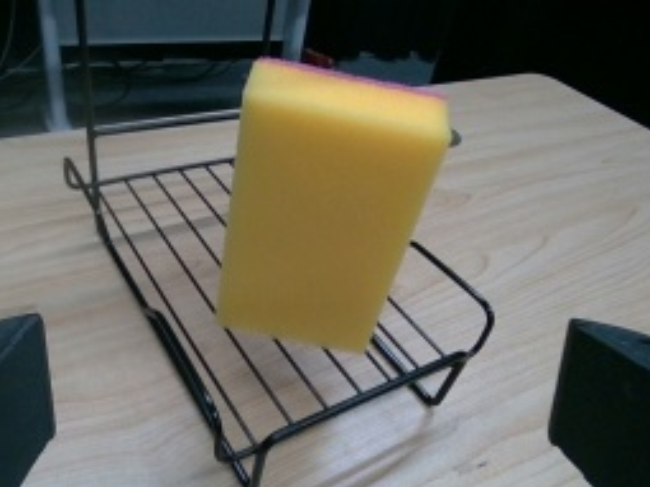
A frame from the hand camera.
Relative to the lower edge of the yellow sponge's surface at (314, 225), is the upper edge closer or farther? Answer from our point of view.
closer
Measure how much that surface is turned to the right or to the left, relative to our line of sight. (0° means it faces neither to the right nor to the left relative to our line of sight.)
4 degrees left
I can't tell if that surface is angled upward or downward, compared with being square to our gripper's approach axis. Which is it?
down
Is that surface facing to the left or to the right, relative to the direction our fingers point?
left
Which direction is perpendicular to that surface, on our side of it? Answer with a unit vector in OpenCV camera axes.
[-0.04, 0.58, -0.82]
